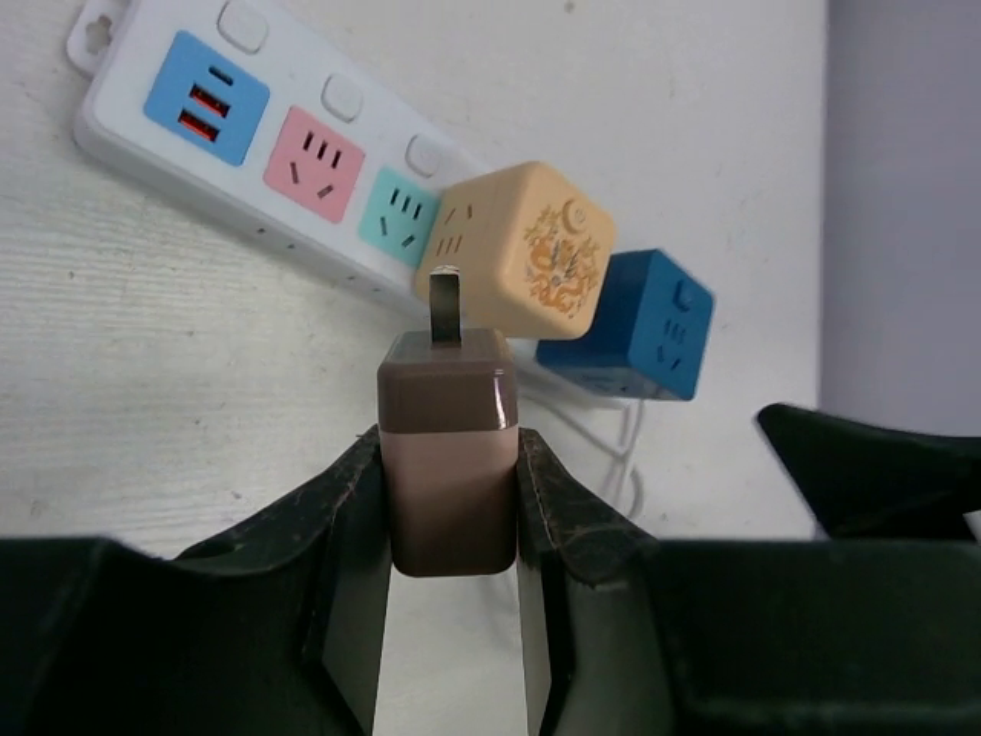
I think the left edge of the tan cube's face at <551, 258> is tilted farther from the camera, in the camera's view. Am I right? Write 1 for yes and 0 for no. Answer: 0
